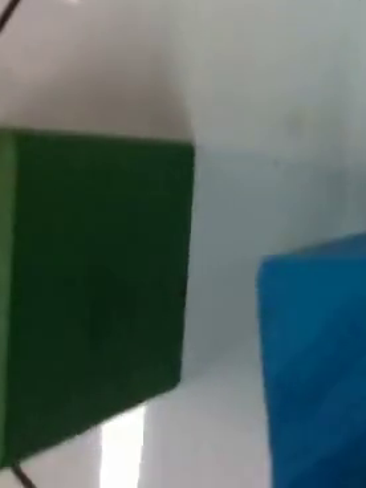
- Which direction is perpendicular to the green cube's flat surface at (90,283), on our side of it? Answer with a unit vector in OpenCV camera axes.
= [0.88, 0.08, -0.47]
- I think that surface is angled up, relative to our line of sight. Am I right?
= nope
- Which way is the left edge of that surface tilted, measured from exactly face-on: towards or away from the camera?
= towards
